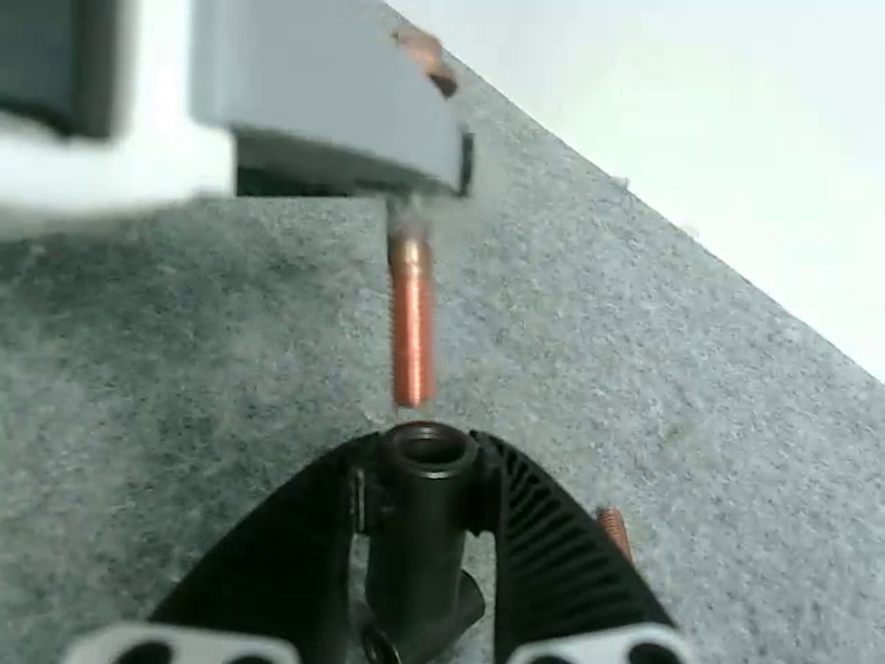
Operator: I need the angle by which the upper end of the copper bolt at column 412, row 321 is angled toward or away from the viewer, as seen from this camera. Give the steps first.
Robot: Ends: upper column 412, row 234; lower column 412, row 407
Axis, lower to upper (right, down, forward): x=0.00, y=-1.00, z=0.00
Result: away from the viewer by 1 degree
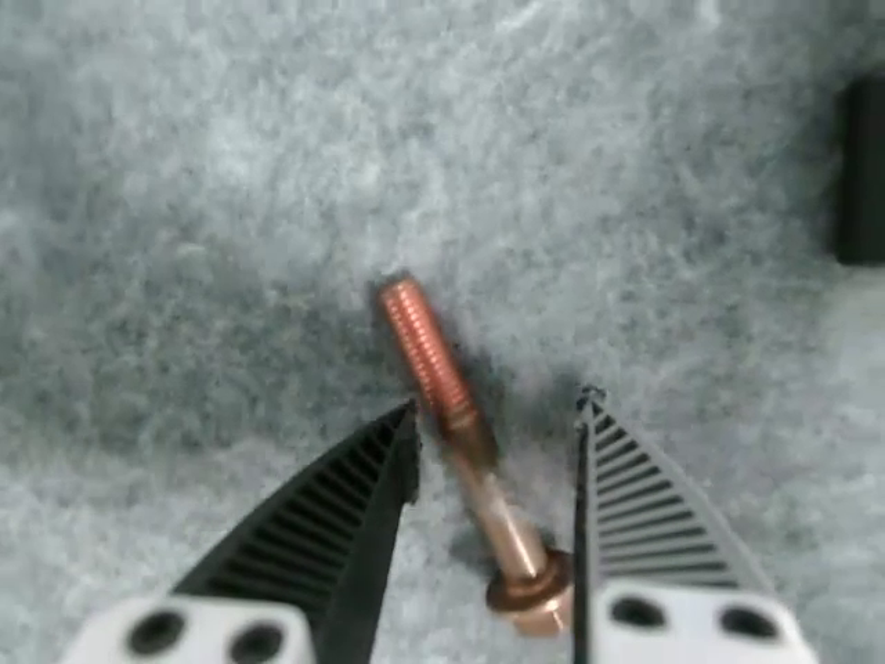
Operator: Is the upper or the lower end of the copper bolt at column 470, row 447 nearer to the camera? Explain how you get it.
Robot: Ends: upper column 397, row 280; lower column 552, row 635
Axis, lower to upper (right, down, forward): x=-0.40, y=-0.91, z=-0.11
Result: the upper end
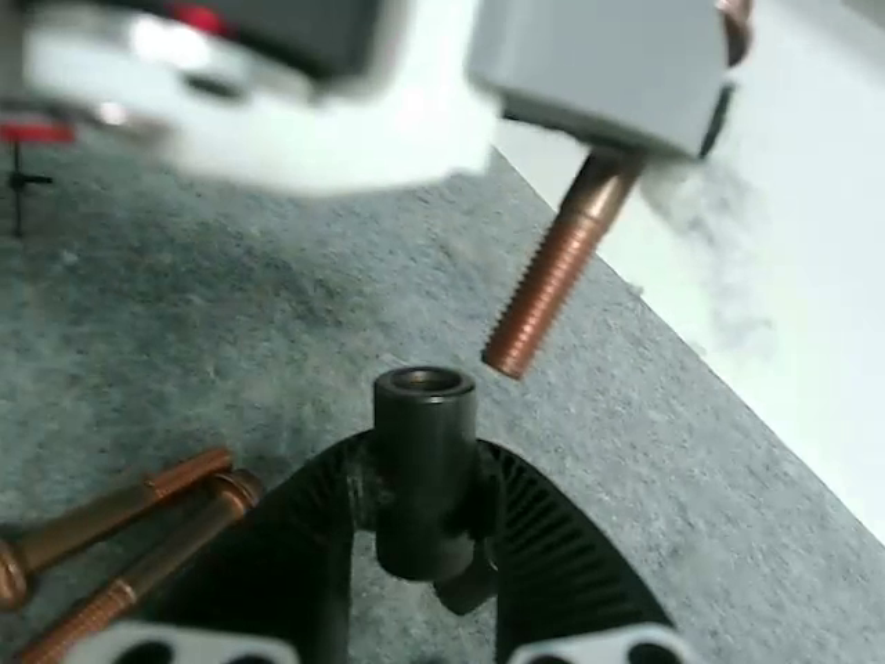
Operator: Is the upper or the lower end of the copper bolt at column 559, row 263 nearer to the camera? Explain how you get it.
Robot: Ends: upper column 622, row 147; lower column 501, row 371
Axis, lower to upper (right, down, forward): x=0.48, y=-0.87, z=0.10
Result: the lower end
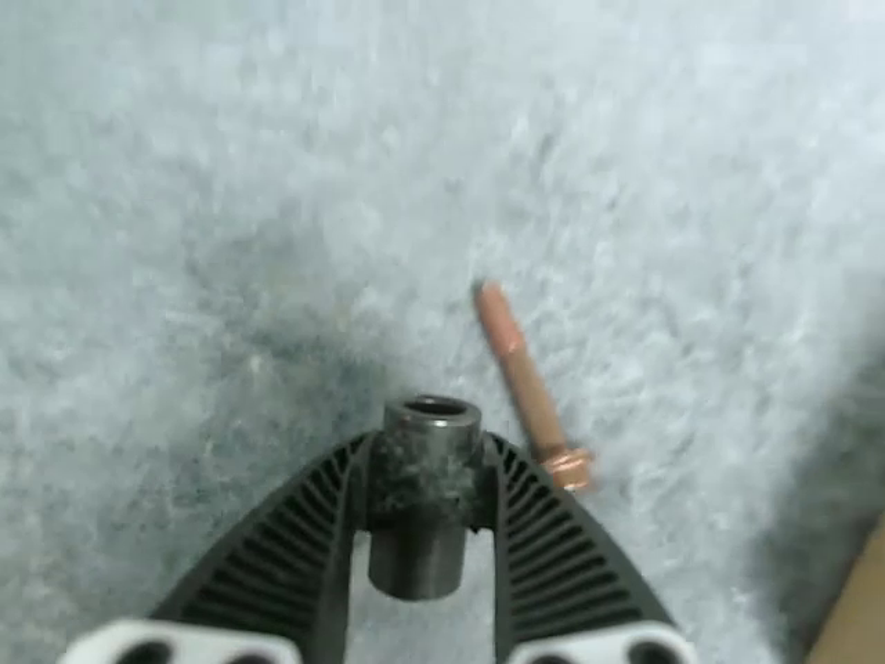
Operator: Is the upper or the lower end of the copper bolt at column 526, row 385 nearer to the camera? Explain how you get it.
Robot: Ends: upper column 482, row 283; lower column 572, row 492
Axis, lower to upper (right, down, forward): x=-0.31, y=-0.82, z=0.48
Result: the lower end
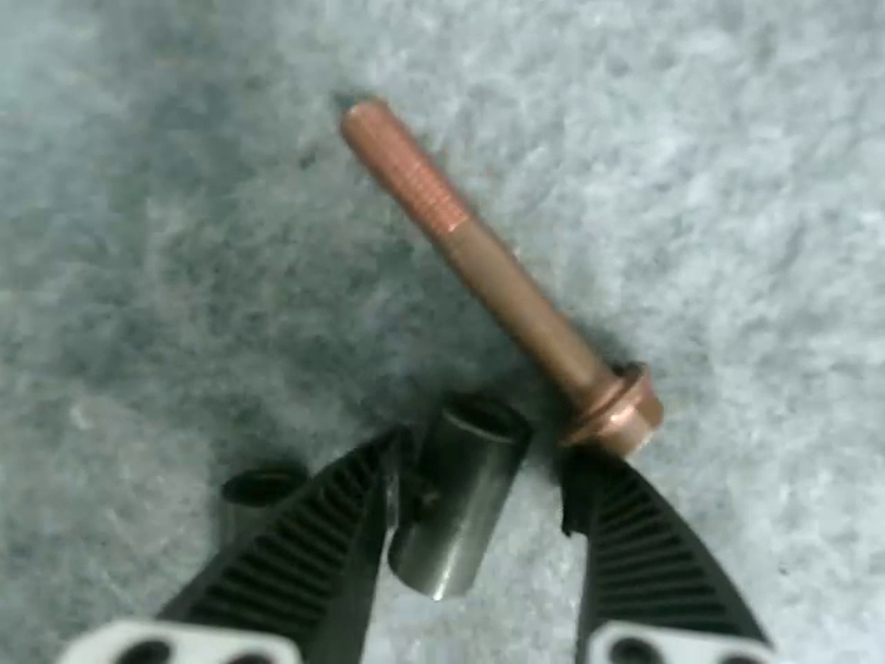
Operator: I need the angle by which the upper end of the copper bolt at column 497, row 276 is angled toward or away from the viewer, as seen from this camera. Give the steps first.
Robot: Ends: upper column 346, row 106; lower column 645, row 442
Axis, lower to upper (right, down, forward): x=-0.67, y=-0.75, z=0.00
Result: 0 degrees
